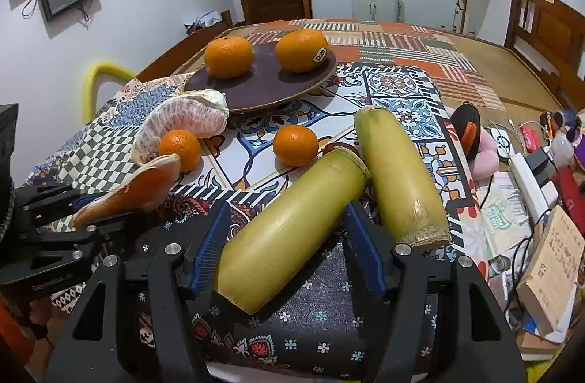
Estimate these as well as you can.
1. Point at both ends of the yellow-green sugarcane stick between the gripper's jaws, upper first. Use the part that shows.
355,154 and 223,297
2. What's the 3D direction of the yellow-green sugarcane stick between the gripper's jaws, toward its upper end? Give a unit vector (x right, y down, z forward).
(0.63, -0.64, 0.44)
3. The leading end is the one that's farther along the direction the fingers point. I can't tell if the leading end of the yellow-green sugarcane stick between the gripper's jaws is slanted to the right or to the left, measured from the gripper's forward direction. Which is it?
right
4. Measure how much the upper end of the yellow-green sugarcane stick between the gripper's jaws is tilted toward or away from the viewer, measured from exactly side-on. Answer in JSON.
{"direction": "away", "degrees": 23}
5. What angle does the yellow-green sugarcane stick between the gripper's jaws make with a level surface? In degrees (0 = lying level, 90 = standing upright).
3°
